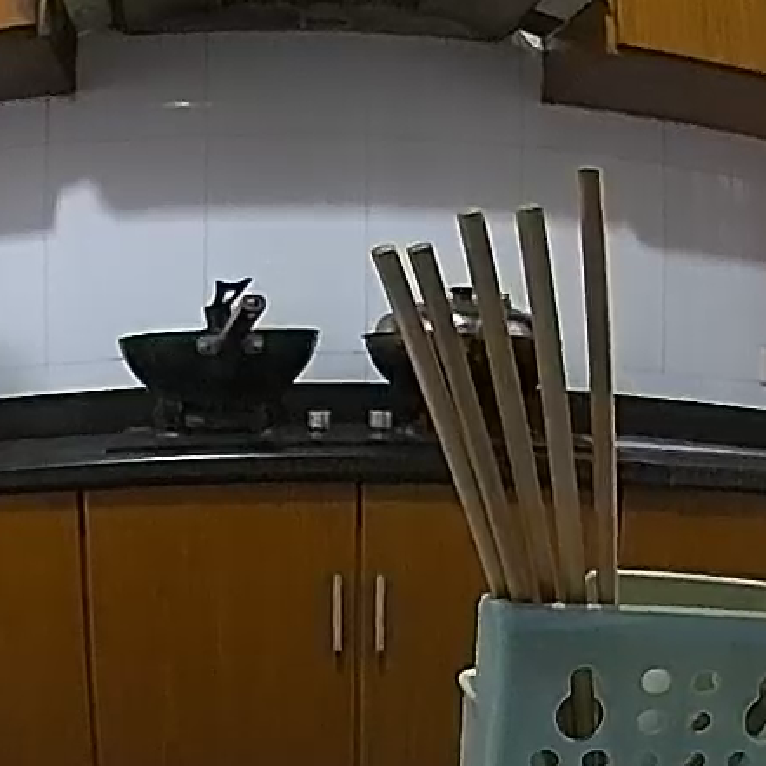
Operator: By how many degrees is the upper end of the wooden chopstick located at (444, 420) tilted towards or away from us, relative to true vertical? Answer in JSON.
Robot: {"direction": "towards", "degrees": 24}
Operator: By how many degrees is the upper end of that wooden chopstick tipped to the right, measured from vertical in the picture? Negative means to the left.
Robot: -19
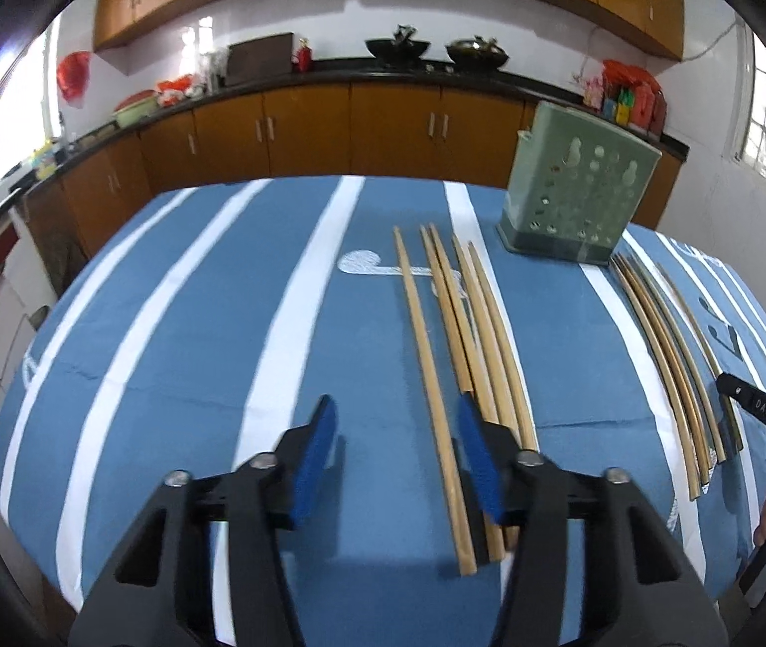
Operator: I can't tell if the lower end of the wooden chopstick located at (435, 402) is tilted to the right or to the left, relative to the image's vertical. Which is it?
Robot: right
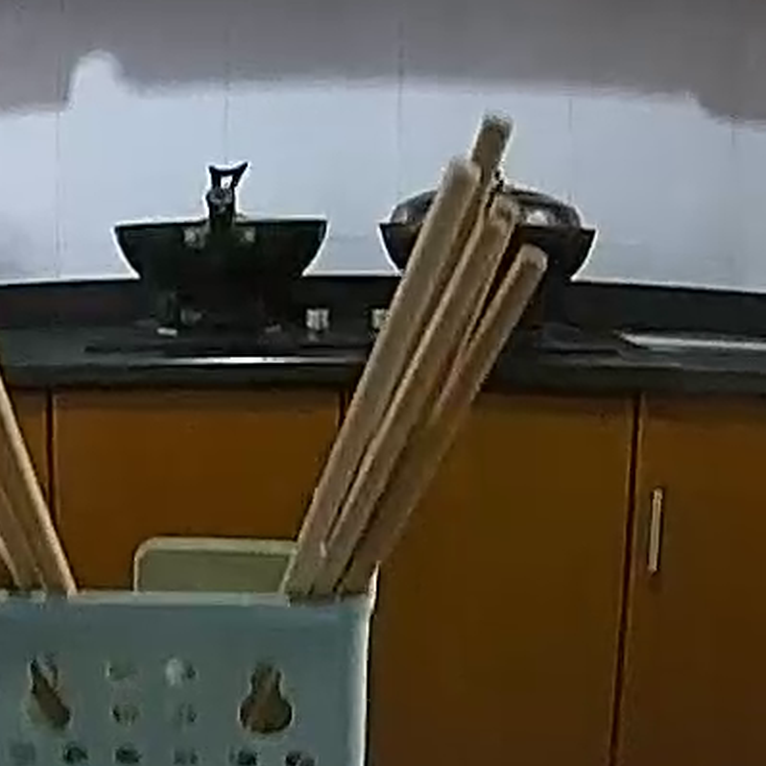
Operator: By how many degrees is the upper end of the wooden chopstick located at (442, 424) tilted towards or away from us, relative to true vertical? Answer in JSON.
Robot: {"direction": "towards", "degrees": 22}
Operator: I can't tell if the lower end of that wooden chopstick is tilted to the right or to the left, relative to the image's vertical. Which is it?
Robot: left
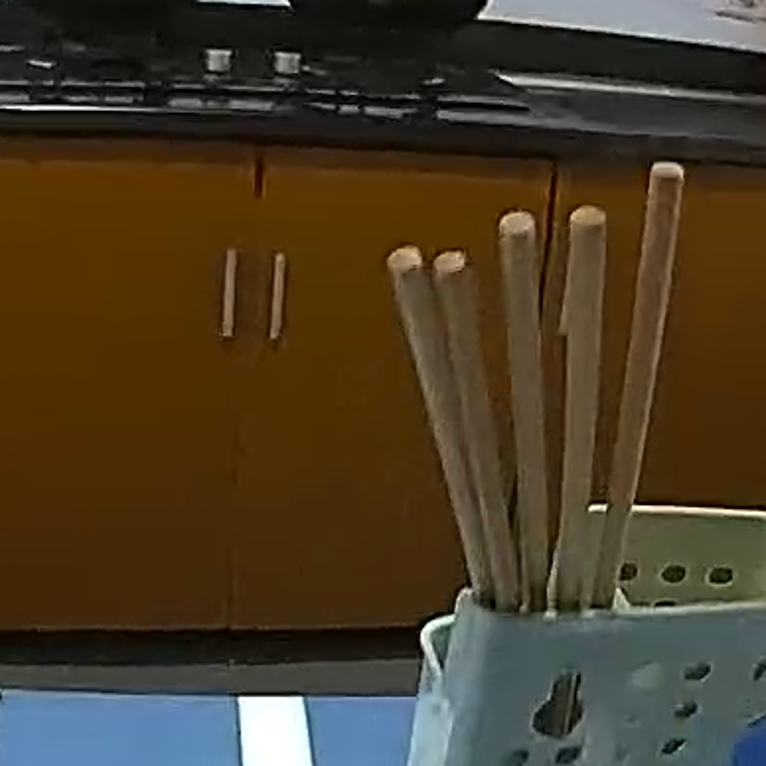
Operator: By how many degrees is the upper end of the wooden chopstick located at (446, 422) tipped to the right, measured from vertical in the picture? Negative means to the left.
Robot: -13
